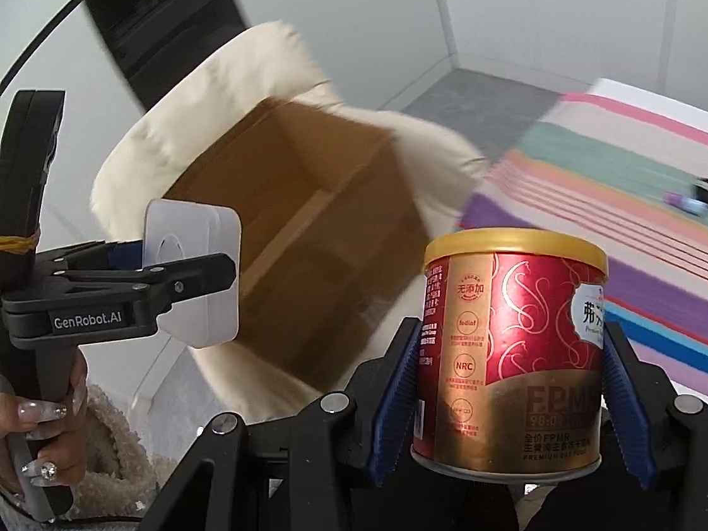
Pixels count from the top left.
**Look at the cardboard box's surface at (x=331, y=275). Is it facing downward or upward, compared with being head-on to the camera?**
Down

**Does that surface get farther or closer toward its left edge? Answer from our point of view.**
Closer

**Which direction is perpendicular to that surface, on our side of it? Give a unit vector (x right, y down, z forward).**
x=0.67, y=0.42, z=-0.62

